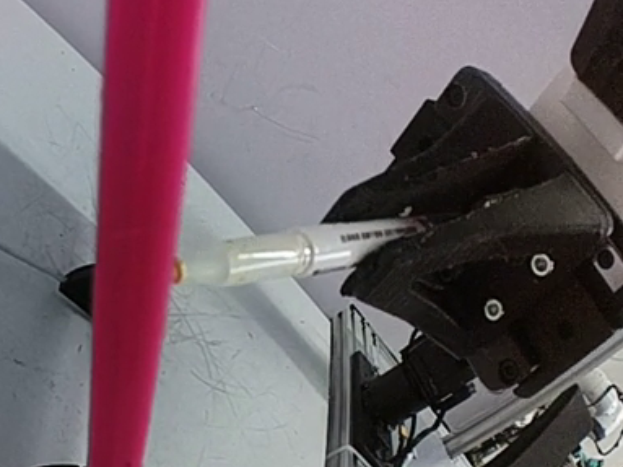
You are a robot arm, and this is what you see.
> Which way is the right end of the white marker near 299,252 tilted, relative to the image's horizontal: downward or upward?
Up
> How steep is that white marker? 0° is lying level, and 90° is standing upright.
30 degrees
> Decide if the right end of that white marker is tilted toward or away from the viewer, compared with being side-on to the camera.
Away
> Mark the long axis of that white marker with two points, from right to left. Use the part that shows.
424,225 and 173,277
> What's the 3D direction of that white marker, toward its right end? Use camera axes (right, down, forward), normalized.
x=0.74, y=-0.14, z=0.65
